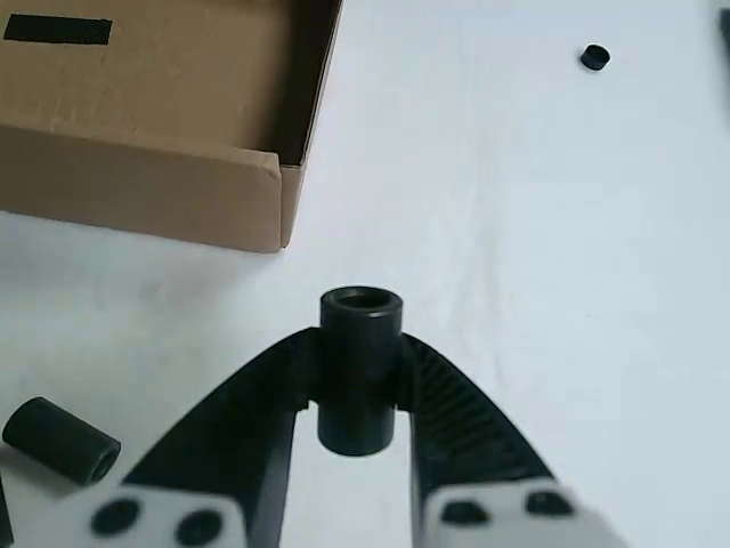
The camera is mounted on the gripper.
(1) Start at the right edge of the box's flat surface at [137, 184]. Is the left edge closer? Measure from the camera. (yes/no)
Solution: No
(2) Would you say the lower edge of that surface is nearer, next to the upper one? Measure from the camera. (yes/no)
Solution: No
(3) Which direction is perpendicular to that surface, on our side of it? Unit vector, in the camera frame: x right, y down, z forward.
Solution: x=-0.13, y=0.89, z=-0.44
